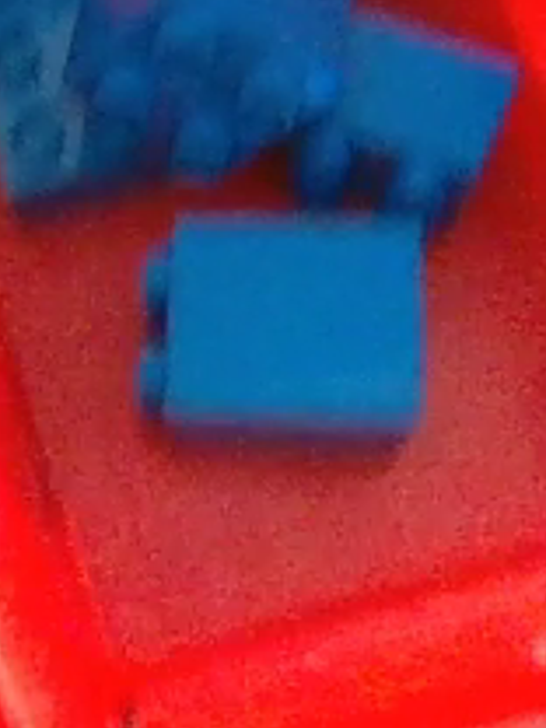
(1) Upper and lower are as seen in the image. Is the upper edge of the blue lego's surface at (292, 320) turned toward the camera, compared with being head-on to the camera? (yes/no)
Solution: no
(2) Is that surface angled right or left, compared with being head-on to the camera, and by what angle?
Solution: 3 degrees right
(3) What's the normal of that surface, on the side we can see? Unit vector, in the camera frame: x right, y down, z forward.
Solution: [0.04, -0.21, -0.98]
